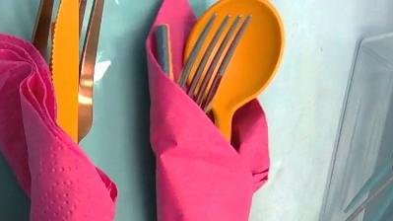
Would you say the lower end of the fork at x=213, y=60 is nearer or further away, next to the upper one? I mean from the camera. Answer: Nearer.
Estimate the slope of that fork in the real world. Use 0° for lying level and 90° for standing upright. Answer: 14 degrees.
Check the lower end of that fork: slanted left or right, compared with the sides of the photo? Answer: Left.
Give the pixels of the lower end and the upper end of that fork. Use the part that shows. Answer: x=190, y=105 and x=238, y=10
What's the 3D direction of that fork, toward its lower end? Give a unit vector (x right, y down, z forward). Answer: (-0.43, 0.89, -0.17)
